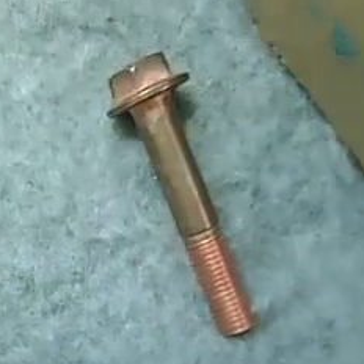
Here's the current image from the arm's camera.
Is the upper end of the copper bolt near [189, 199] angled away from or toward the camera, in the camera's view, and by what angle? 7° toward the camera
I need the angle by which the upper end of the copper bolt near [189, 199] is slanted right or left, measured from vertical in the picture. 21° left
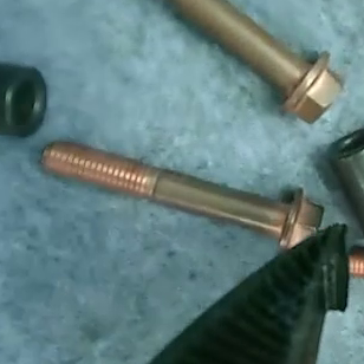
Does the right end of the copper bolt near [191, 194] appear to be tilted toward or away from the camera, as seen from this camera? Toward the camera
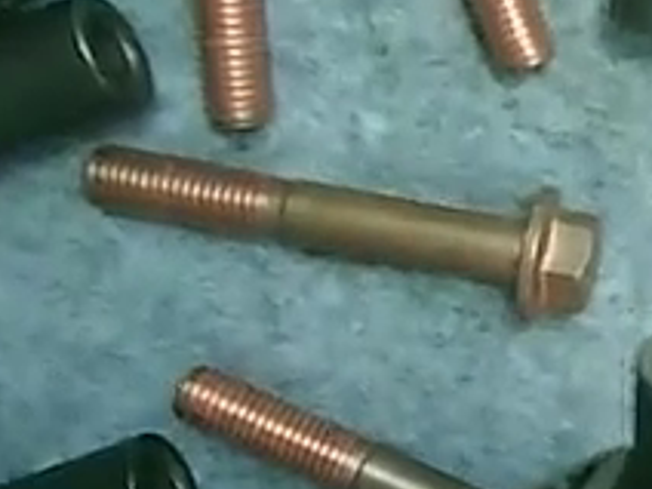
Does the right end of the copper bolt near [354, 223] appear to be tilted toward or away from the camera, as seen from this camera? Toward the camera
